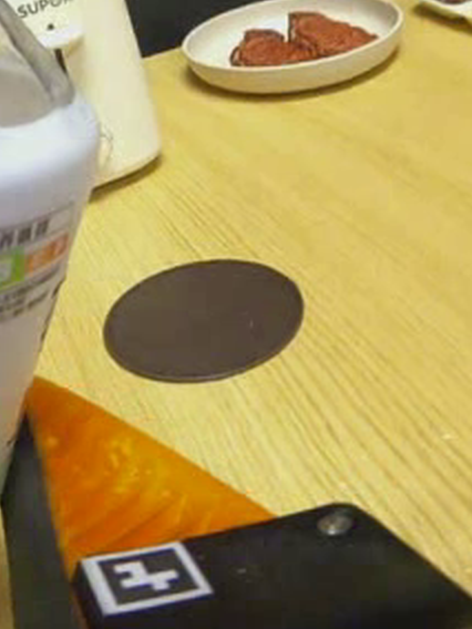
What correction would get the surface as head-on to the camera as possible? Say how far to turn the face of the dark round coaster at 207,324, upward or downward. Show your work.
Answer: Normal (right, down, forward): (-0.10, -0.72, -0.69)
Result: Turn it downward by 46°
